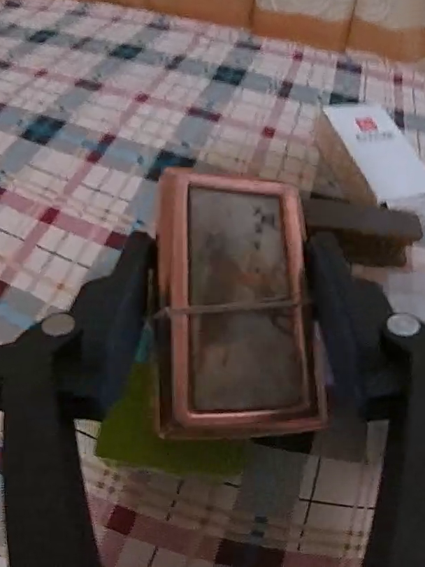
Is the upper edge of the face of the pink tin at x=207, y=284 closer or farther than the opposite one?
Farther
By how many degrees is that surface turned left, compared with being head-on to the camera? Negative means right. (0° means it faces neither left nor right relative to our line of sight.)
-13
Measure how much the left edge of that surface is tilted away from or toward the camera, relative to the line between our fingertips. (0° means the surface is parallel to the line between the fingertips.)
14° toward
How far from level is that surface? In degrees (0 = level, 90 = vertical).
17°
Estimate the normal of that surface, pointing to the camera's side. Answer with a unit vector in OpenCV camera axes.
[0.23, -0.29, -0.93]
